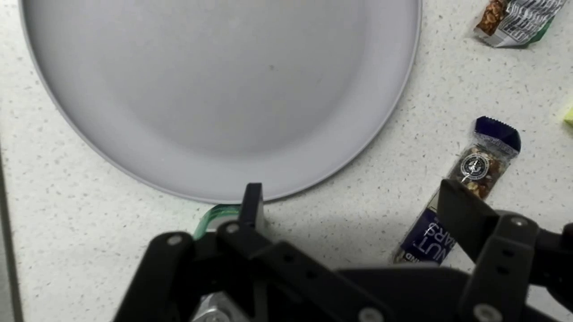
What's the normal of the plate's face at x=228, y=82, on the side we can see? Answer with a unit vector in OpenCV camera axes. x=0.10, y=0.14, z=-0.99
